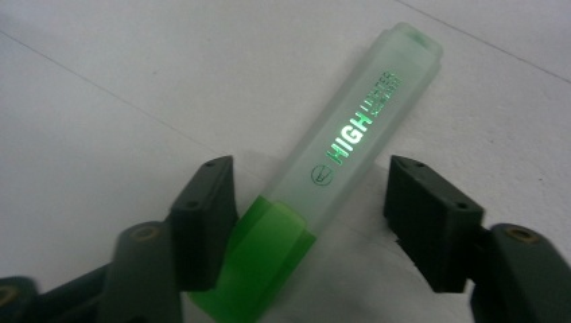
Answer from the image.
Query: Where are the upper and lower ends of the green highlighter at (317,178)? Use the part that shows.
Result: (422,33) and (215,319)
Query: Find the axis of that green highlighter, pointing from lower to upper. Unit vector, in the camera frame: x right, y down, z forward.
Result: [0.59, -0.79, 0.14]
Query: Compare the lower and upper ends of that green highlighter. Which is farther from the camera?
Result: The upper end.
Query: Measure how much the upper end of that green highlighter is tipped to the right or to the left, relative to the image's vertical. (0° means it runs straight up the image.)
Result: 36 degrees to the right.
